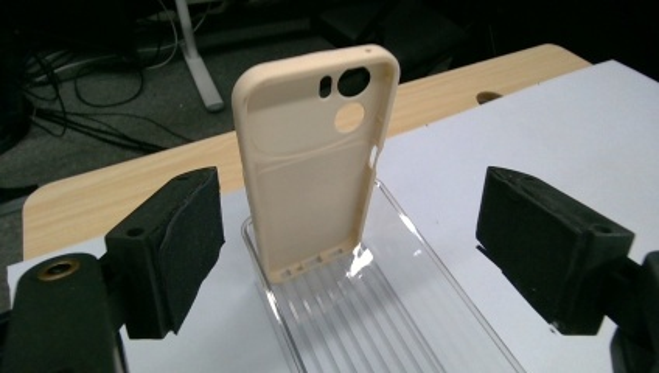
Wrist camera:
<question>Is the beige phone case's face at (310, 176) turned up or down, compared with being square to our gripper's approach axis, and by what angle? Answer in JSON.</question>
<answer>{"direction": "down", "degrees": 30}</answer>
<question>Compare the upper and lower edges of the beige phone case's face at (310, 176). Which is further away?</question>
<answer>lower</answer>
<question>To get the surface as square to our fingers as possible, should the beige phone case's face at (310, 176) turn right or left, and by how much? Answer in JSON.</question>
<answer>{"turn": "left", "degrees": 29}</answer>
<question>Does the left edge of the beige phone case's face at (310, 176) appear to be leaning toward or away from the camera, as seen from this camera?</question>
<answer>toward</answer>
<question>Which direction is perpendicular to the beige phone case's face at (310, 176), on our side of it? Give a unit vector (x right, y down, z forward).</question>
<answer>[0.43, 0.66, -0.61]</answer>
